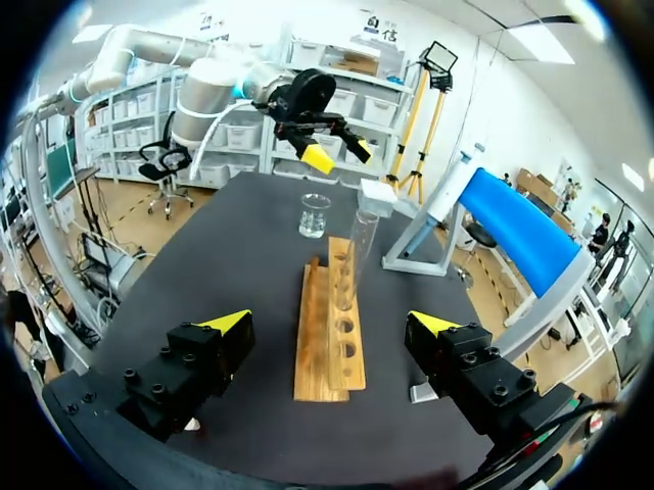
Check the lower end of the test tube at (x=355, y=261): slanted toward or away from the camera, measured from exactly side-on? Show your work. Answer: Ends: lower (x=341, y=310); upper (x=368, y=211)
Axis, upper to lower (right, down, forward): (-0.12, 0.79, 0.61)
Result: Away.
